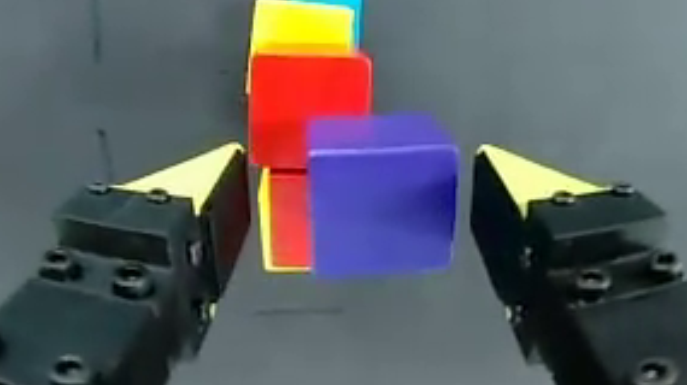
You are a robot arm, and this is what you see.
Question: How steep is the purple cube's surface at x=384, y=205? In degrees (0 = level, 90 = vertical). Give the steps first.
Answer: Normal (right, down, forward): x=0.08, y=0.43, z=-0.90
Up: x=0.11, y=0.37, z=-0.92
Result: 4°

